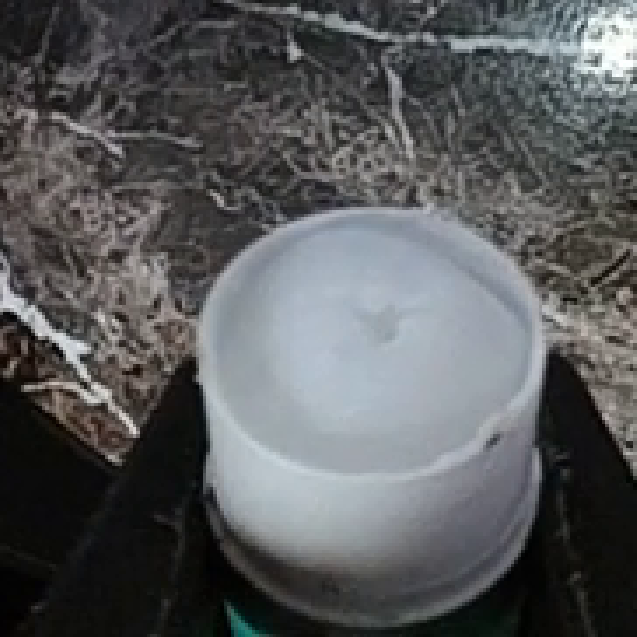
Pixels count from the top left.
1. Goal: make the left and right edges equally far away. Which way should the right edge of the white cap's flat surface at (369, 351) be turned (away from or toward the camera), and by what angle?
turn it away from the camera by 3 degrees
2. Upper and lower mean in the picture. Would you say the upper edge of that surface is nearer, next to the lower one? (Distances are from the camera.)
no
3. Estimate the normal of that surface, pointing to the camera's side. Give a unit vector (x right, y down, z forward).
x=-0.08, y=-0.38, z=-0.92
